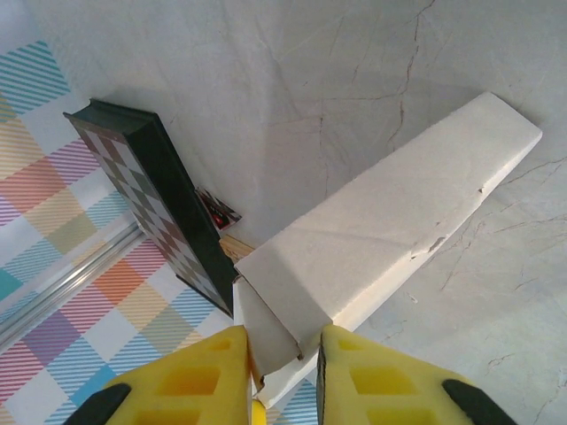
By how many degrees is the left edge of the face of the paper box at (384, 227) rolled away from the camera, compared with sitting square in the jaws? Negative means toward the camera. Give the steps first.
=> Normal (right, down, forward): (0.03, -0.54, -0.84)
Line between the fingertips: (1.00, -0.01, 0.00)
Result: -2
